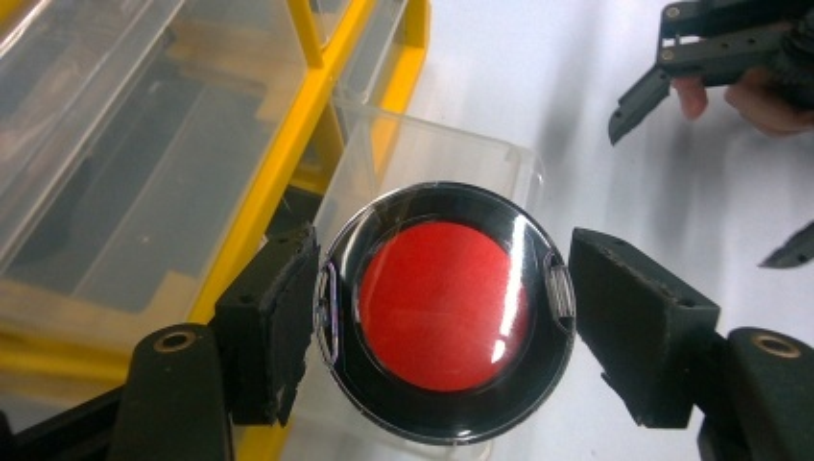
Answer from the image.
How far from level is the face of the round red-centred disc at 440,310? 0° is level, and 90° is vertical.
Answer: 6°
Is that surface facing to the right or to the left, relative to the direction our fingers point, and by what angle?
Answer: 0°
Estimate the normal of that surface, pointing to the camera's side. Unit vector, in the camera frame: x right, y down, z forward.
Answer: [0.01, -0.30, -0.95]
